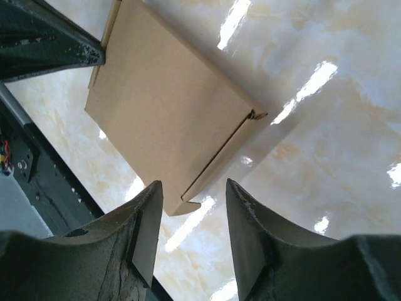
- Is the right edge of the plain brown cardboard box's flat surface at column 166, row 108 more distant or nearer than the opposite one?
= nearer
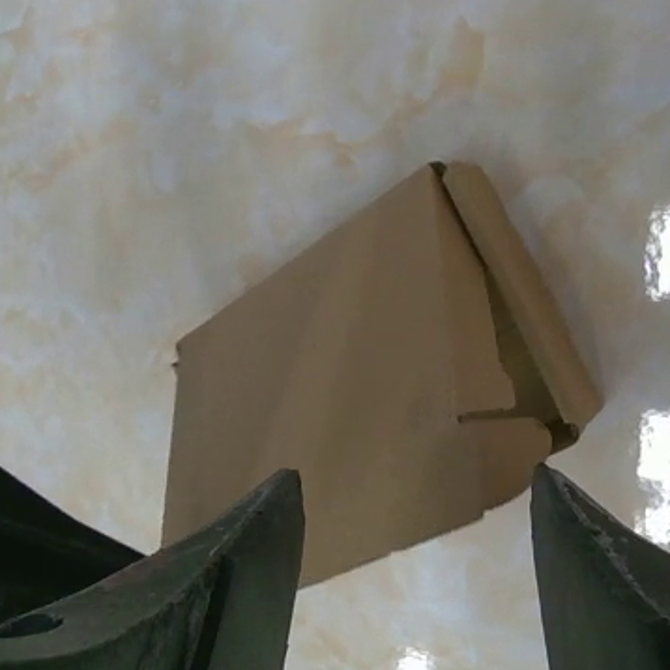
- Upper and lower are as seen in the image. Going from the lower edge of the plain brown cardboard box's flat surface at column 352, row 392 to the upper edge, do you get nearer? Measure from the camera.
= no
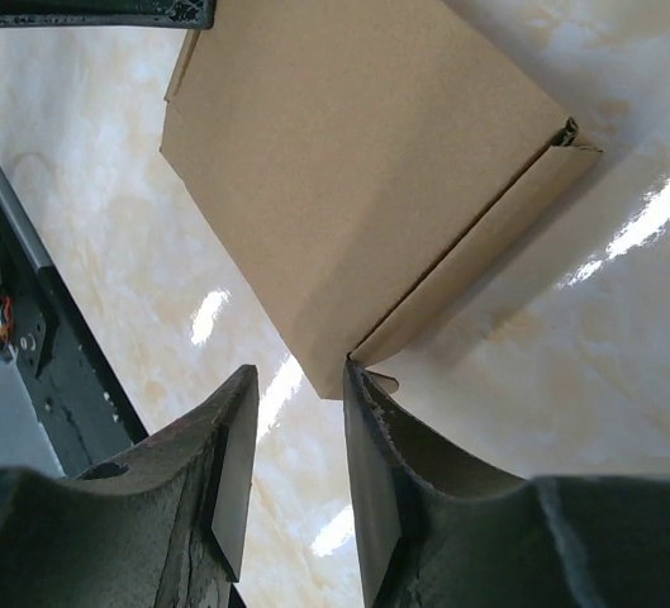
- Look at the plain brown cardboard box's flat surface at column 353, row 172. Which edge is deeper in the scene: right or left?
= left
